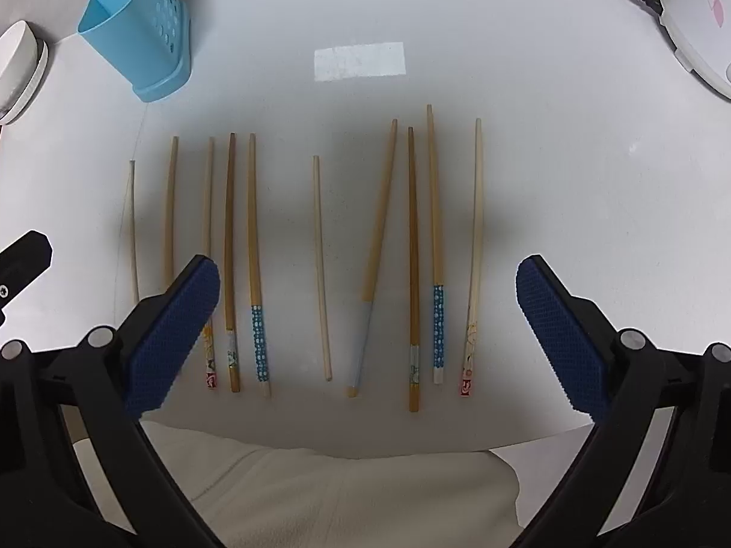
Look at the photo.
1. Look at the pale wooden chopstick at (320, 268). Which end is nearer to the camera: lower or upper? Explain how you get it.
Ends: lower (328, 380); upper (315, 155)
Axis, upper to lower (right, down, forward): [0.08, 0.99, -0.12]
Result: the lower end
